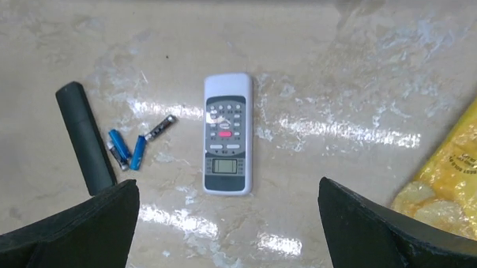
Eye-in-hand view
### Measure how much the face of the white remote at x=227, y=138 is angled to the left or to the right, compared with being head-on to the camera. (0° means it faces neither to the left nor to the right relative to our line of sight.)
left by 16°

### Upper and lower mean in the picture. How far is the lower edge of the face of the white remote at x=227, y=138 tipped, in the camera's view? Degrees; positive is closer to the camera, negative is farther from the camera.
5

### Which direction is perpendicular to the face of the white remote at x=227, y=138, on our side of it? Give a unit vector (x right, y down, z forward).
x=-0.25, y=-0.10, z=-0.96

